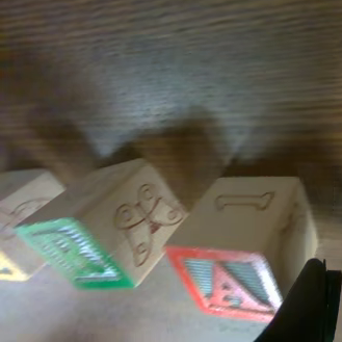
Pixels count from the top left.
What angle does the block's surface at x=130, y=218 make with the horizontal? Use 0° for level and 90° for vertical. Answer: 89°.
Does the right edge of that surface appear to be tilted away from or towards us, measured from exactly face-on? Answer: Away from us.
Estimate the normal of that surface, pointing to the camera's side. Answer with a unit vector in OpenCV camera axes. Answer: x=0.65, y=-0.14, z=-0.75
